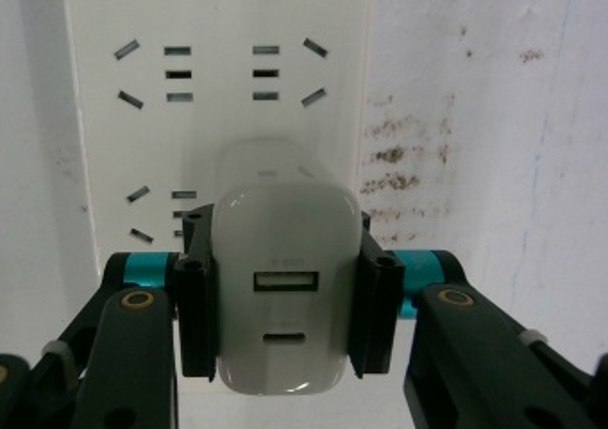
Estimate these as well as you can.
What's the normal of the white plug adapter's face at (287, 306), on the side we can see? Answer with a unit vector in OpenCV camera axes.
x=0.18, y=0.27, z=-0.94
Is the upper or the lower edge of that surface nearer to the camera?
Upper
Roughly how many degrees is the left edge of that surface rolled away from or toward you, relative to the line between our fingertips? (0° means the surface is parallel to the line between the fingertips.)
0 degrees
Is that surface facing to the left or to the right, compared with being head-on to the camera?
Right
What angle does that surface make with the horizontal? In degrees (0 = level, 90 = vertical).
2 degrees
